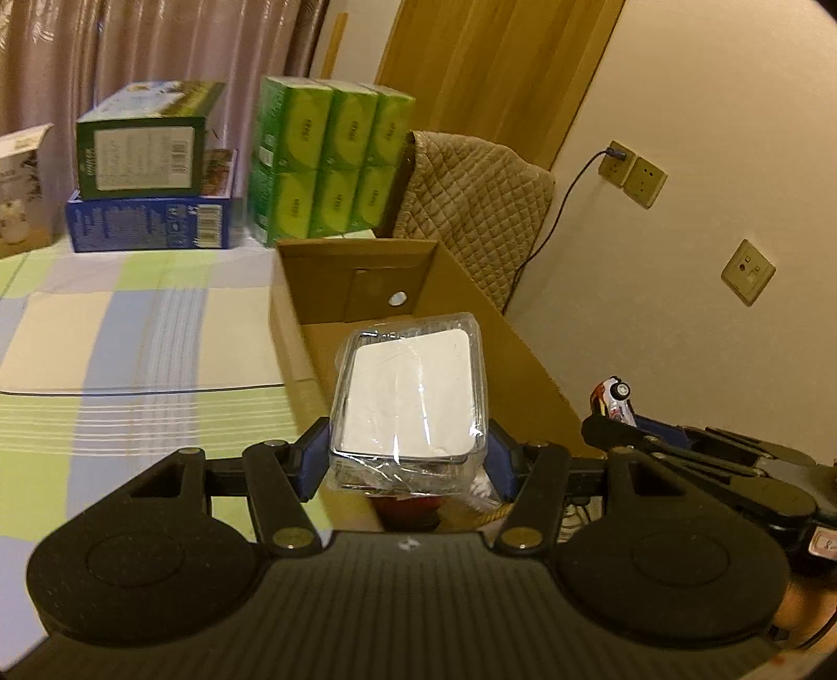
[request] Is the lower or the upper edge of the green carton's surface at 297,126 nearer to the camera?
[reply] the upper edge
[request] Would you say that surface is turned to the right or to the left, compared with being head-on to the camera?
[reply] to the right
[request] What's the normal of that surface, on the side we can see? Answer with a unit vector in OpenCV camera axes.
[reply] [0.61, 0.64, -0.46]
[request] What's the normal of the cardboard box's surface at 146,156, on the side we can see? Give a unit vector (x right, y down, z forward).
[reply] [0.33, 0.72, -0.61]
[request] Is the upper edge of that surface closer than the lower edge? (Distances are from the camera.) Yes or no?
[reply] yes
